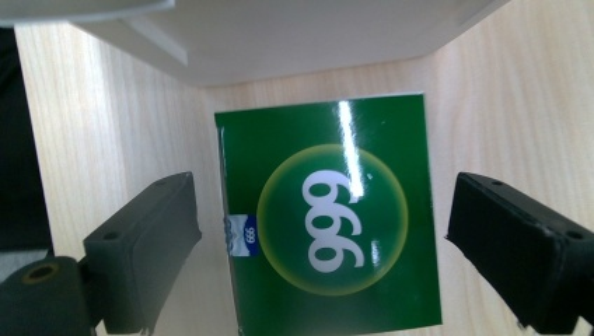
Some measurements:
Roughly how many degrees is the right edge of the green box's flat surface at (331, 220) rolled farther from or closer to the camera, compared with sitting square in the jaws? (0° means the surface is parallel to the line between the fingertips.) closer to the camera by 1°
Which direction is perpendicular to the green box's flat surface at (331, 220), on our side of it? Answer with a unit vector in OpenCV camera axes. (-0.01, 0.04, -1.00)
